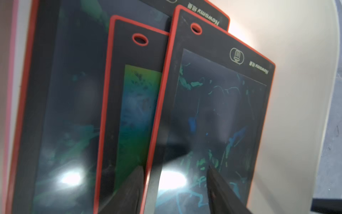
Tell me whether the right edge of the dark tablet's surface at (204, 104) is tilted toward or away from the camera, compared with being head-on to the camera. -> away from the camera
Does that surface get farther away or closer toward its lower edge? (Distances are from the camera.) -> farther away
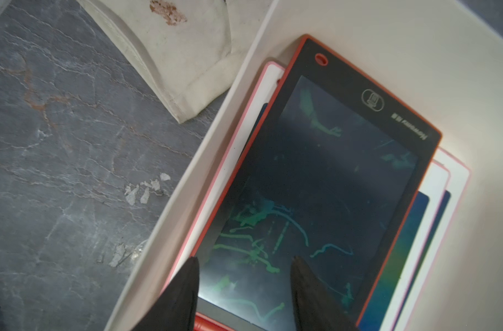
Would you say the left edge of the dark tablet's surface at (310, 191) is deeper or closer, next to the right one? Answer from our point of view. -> closer
